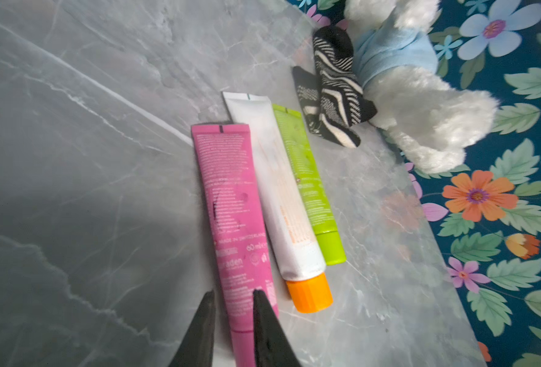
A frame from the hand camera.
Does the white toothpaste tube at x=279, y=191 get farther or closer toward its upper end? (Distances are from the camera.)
farther
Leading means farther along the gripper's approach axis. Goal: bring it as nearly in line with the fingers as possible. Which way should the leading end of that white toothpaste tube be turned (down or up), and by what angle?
turn it down by 45 degrees
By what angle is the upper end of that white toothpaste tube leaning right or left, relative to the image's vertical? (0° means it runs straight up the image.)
left by 17 degrees
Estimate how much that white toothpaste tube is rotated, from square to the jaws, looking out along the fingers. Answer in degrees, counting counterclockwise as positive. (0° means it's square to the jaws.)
19
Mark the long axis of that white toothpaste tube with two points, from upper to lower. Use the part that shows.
x=245, y=82 and x=315, y=311
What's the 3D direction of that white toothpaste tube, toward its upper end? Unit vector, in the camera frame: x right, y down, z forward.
[-0.29, -0.92, 0.26]
